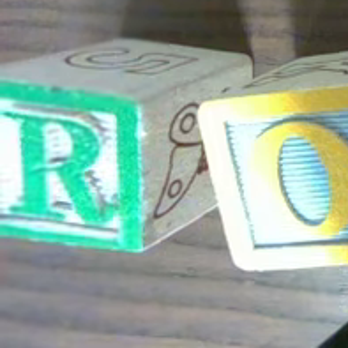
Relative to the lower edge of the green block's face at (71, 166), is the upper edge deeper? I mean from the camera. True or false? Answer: false
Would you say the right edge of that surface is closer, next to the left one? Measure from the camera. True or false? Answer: true
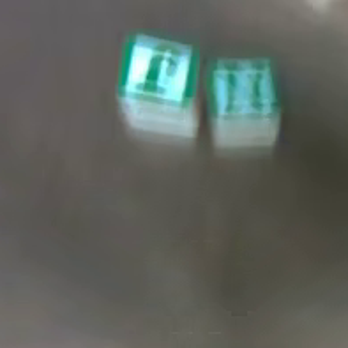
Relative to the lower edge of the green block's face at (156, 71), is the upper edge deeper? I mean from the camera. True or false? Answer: true
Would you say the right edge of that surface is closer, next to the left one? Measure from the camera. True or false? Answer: true
